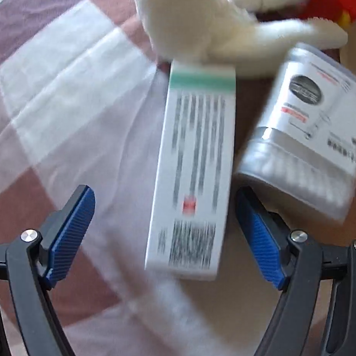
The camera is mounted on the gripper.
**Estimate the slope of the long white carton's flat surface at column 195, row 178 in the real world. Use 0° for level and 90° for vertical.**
2 deg

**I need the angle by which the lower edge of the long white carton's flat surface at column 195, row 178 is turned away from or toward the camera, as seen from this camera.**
toward the camera by 3 deg

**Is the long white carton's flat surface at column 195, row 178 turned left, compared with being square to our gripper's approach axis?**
yes

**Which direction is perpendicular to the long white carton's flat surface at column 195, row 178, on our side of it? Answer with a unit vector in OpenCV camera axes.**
[-0.05, -0.06, -1.00]

